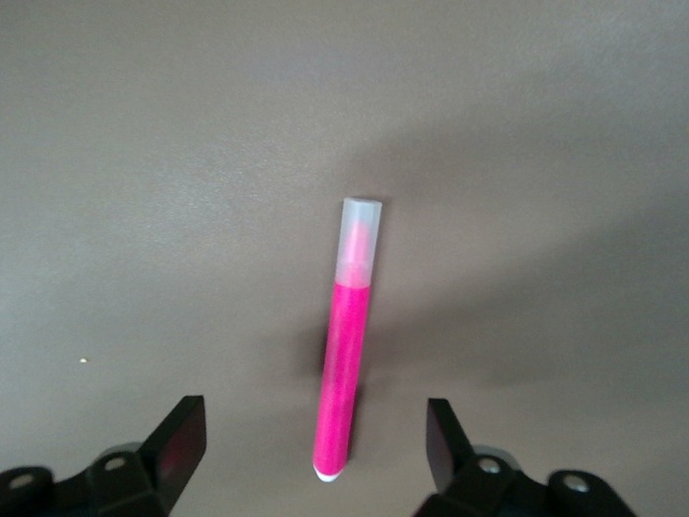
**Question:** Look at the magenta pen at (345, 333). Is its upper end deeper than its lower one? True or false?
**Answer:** false

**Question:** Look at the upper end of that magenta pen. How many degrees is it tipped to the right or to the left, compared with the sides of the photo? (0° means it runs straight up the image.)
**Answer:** right by 7 degrees

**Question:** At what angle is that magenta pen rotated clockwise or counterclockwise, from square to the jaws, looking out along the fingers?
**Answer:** CW by 7 degrees

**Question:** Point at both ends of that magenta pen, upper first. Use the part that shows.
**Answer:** (361, 199) and (327, 482)

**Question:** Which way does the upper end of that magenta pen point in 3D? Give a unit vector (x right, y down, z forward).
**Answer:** [0.11, -0.97, -0.22]

